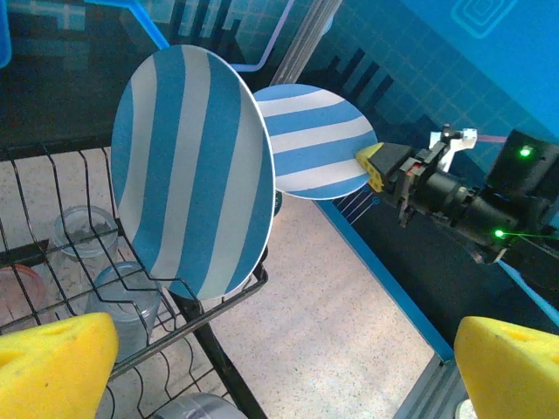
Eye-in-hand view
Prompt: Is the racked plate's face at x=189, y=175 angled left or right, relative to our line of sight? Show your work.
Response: Normal (right, down, forward): [-0.60, 0.15, -0.79]
Result: Left.

